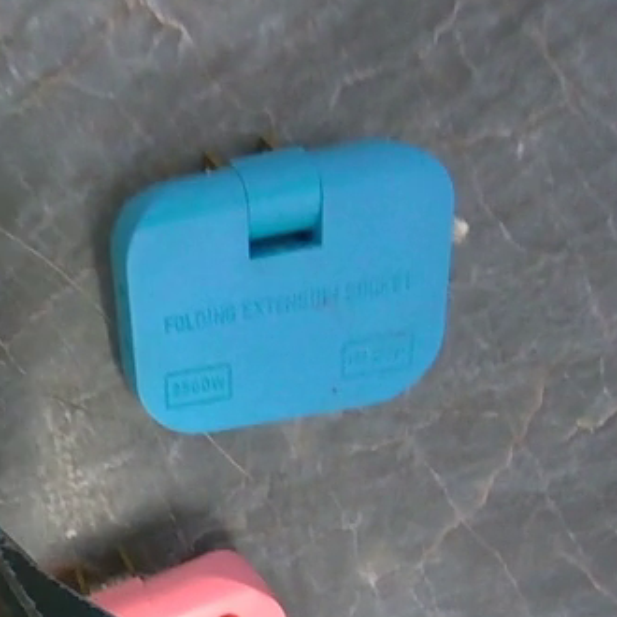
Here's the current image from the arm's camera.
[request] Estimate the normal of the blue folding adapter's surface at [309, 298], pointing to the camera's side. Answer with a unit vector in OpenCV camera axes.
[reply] x=0.37, y=0.31, z=-0.88
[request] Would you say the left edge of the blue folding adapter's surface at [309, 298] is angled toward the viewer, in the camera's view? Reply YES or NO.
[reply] YES
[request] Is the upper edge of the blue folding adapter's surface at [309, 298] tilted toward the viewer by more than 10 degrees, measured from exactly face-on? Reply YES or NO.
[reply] YES
